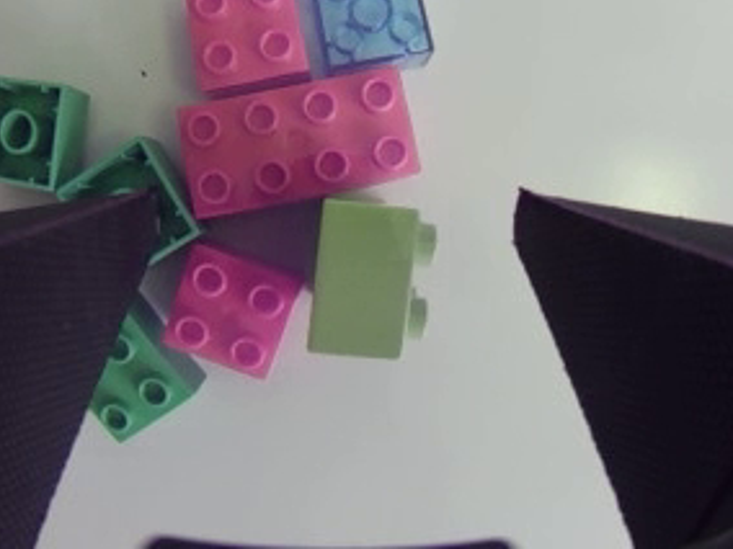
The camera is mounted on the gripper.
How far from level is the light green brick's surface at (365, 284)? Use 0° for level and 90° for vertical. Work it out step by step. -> Normal (right, down, forward): x=0.05, y=0.15, z=-0.99
Up: x=0.05, y=0.14, z=-0.99
Result: 1°
